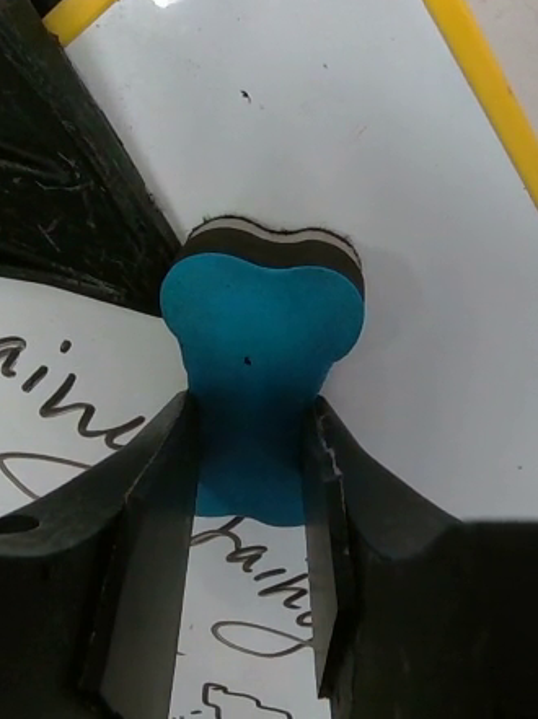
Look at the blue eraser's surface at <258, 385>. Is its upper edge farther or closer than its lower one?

closer

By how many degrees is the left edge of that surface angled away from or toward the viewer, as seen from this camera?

away by 7 degrees

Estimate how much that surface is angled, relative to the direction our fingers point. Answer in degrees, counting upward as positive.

19

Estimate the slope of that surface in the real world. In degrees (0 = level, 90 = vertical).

35 degrees

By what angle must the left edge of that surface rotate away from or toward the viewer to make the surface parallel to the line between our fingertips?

turn it toward the viewer by 4 degrees

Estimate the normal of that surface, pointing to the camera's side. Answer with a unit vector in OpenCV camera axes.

x=-0.09, y=0.55, z=-0.83

